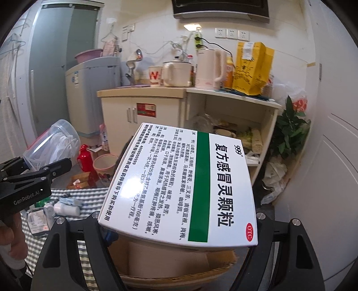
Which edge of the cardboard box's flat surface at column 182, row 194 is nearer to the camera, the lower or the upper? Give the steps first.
Normal (right, down, forward): [0.12, -0.68, -0.72]
Result: Lower.

